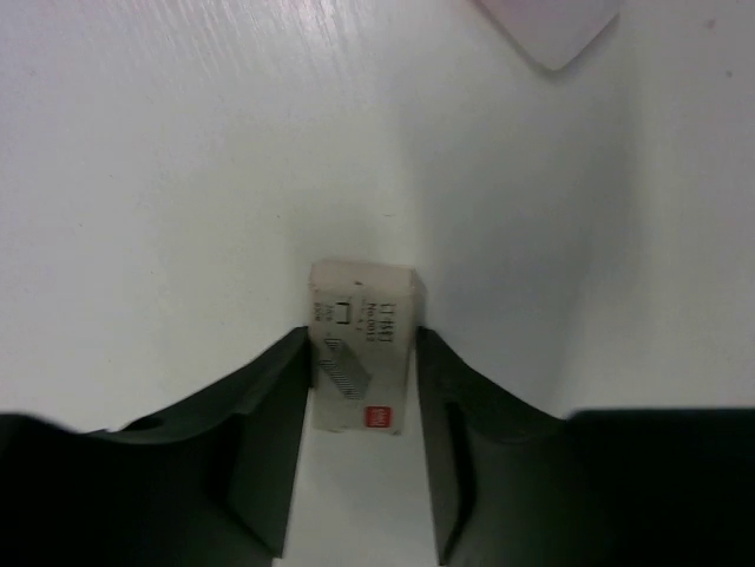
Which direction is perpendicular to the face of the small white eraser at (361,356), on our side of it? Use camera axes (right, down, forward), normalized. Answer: [-0.03, 0.40, -0.91]
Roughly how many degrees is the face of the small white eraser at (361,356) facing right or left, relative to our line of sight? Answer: Left by 4 deg
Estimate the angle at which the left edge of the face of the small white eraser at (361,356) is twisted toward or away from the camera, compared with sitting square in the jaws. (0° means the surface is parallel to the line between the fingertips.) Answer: Away from the camera by 2 deg
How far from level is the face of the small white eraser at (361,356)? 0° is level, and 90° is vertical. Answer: 3 deg
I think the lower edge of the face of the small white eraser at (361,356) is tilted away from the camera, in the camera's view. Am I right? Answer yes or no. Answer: Yes
